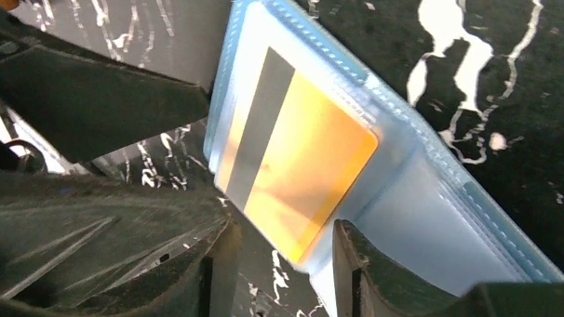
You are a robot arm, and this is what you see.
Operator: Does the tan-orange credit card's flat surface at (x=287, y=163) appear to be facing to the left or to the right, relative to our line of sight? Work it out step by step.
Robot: Normal (right, down, forward): [-0.70, 0.36, -0.62]
Result: to the left
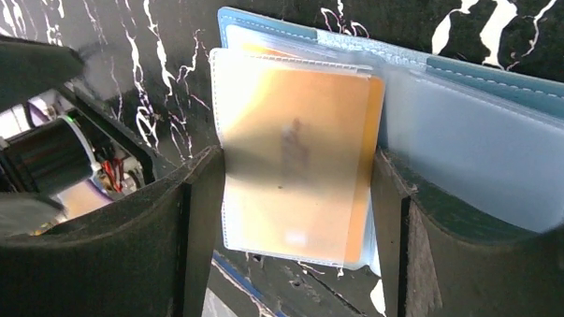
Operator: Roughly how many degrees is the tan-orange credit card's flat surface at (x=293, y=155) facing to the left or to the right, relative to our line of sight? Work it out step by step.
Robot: Normal (right, down, forward): [-0.24, 0.58, -0.78]
Result: to the left by 15°
